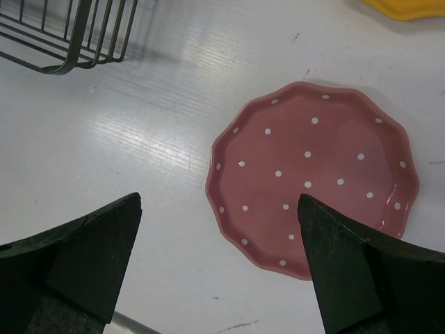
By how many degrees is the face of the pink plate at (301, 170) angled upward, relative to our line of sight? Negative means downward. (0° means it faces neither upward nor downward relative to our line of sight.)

-13

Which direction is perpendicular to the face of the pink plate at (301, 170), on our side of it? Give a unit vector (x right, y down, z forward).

x=-0.23, y=0.21, z=-0.95

